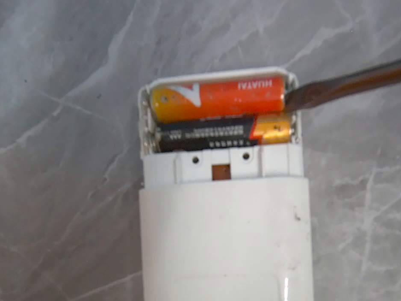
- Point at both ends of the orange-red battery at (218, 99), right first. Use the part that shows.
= (285, 94) and (151, 105)
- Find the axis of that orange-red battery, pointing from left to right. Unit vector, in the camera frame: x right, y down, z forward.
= (0.98, -0.07, -0.19)
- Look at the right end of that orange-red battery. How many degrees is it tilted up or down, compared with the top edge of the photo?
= 4 deg up
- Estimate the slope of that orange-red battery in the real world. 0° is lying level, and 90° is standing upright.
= 8 deg
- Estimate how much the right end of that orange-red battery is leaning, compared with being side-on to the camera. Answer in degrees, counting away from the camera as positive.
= -7
